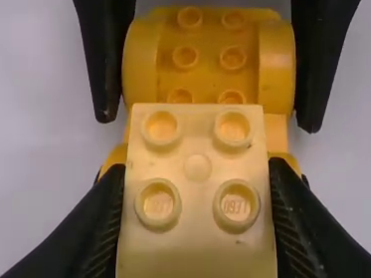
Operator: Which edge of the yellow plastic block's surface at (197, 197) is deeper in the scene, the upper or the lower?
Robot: The upper edge.
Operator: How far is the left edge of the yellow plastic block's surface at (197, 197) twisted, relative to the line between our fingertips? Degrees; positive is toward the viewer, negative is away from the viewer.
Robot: 0
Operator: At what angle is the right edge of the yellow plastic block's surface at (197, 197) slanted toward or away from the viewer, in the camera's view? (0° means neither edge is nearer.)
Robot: 0°.
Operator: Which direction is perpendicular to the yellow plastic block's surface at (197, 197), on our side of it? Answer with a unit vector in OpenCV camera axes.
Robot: [-0.03, -0.34, -0.94]
